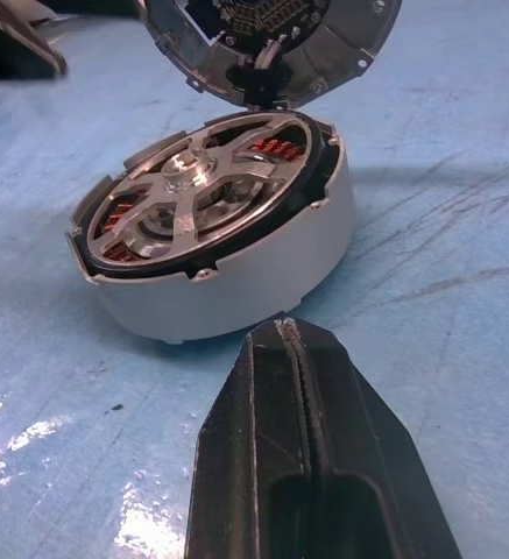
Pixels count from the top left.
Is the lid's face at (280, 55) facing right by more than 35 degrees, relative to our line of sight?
nope

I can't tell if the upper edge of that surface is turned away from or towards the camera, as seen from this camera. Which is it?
towards the camera

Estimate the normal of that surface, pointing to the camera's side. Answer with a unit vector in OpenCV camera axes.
(-0.35, 0.59, -0.73)

